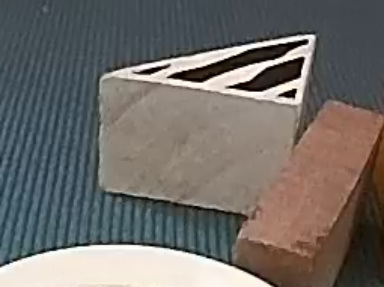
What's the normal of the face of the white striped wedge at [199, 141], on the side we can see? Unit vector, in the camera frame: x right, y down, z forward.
[-0.25, 0.44, -0.86]

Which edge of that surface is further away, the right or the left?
the left edge

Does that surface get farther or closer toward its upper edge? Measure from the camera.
closer

